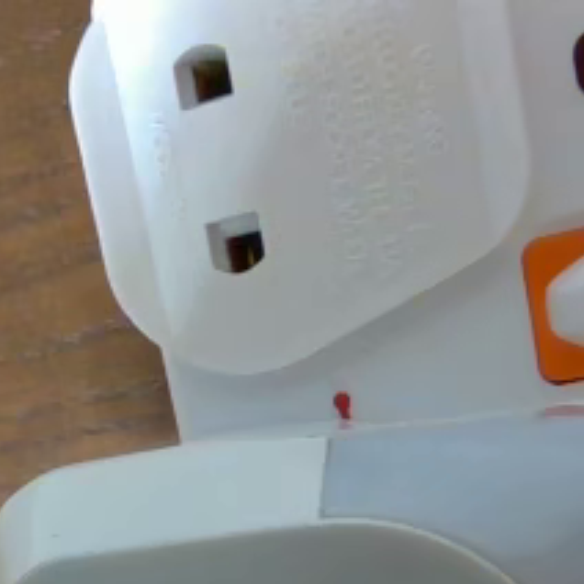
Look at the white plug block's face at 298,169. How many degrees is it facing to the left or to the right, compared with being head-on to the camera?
12 degrees left

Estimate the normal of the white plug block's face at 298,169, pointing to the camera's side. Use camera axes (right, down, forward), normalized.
x=-0.21, y=-0.01, z=-0.98

